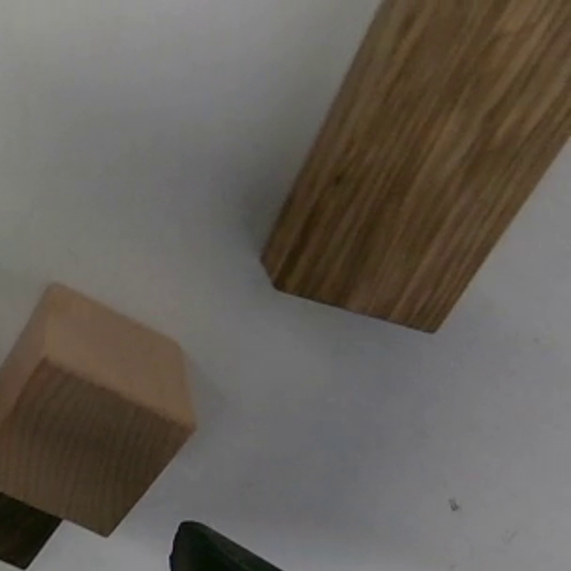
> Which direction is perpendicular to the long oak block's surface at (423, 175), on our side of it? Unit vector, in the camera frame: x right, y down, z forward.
x=0.21, y=0.40, z=-0.89
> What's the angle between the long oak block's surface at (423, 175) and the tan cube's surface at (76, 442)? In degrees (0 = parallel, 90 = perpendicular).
1 degree
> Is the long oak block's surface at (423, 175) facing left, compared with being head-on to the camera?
no
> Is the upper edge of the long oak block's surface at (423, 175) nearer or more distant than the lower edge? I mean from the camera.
nearer
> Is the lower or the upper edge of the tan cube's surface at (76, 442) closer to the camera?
upper
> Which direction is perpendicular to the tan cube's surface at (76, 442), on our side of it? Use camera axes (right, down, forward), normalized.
x=0.22, y=0.38, z=-0.90
